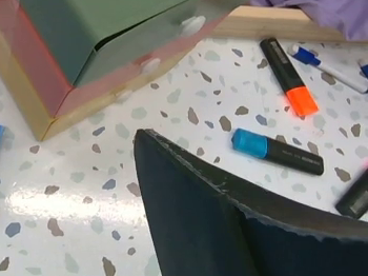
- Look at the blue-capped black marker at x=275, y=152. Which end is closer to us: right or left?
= left
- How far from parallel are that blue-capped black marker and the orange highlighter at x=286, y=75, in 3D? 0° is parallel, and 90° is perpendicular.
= 59°
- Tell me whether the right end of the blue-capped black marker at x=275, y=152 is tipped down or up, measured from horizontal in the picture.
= down
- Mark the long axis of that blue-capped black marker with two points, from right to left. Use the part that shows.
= x=324, y=169 and x=232, y=137
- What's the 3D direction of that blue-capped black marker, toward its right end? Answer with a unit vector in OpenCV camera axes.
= [0.87, 0.29, 0.40]
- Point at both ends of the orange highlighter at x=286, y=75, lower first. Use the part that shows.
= x=309, y=114 and x=265, y=39
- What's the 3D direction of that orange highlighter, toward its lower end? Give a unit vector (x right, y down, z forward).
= [0.37, 0.92, -0.16]
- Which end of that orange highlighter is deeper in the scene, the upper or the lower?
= upper
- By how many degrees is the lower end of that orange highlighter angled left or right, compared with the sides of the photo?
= right by 30°
